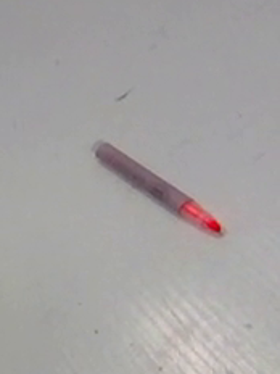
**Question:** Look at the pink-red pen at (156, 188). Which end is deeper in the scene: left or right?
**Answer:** Left

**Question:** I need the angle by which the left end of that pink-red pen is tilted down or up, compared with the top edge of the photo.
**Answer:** 34 degrees up

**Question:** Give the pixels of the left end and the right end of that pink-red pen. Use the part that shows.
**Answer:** (94, 146) and (223, 232)

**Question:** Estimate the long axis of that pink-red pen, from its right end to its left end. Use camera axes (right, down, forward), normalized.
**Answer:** [-0.67, -0.52, 0.53]

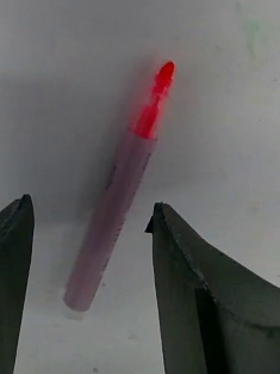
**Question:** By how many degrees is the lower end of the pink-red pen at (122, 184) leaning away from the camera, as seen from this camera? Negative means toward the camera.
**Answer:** 25

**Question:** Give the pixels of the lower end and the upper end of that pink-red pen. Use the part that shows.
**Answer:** (71, 309) and (172, 62)

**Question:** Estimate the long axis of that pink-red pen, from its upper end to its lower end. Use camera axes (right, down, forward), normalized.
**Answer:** [-0.36, 0.85, 0.38]

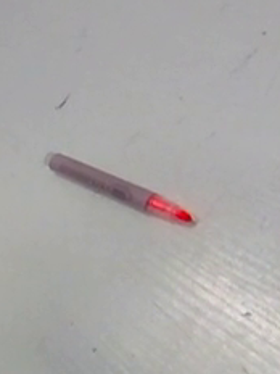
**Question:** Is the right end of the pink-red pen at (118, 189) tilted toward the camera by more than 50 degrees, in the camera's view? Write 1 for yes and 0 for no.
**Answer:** 0

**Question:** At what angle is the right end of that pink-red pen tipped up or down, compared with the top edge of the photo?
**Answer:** 23 degrees down

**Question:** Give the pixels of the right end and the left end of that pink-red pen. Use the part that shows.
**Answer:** (194, 221) and (47, 159)

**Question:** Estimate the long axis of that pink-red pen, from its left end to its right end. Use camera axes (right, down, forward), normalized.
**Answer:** [0.77, 0.37, -0.52]

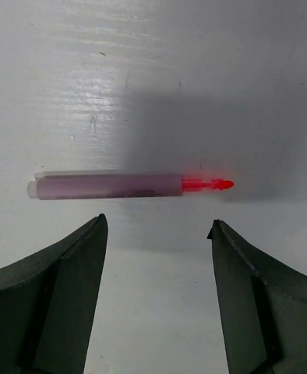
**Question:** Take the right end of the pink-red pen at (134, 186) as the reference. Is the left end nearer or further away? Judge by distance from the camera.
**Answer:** Further away

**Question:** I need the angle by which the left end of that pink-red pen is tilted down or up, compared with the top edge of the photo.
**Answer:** 1 degree down

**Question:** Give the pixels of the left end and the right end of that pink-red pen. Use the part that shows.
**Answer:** (27, 188) and (233, 184)

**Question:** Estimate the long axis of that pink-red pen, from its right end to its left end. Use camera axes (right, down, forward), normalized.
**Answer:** [-0.99, 0.02, 0.14]

